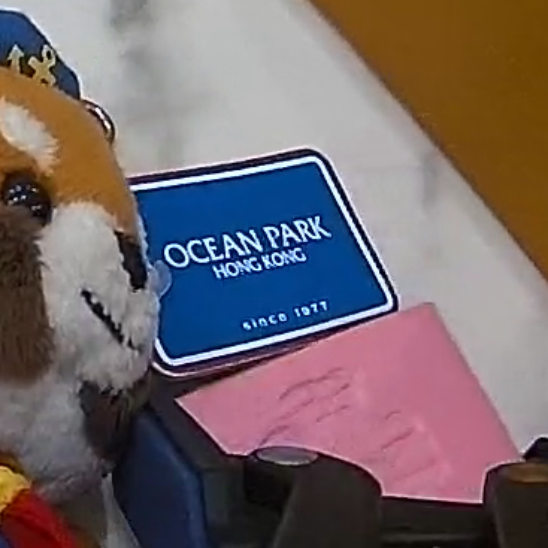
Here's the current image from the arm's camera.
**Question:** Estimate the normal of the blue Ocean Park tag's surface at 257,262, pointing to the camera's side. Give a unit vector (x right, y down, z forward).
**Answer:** (0.37, -0.54, -0.75)

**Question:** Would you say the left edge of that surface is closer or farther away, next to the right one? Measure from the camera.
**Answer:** Closer

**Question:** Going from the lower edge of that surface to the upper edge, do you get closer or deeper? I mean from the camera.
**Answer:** Deeper

